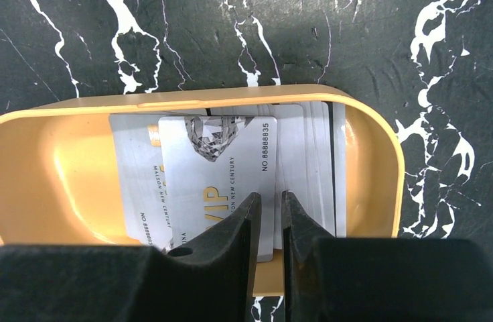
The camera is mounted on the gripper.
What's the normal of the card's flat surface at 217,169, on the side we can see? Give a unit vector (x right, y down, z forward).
x=-0.07, y=0.37, z=-0.93

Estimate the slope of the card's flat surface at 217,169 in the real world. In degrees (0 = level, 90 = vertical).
3 degrees

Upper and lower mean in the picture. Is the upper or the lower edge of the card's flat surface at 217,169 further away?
the lower edge

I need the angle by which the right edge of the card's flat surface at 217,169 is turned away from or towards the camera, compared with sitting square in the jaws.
away from the camera by 2 degrees

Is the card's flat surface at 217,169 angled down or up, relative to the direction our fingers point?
up

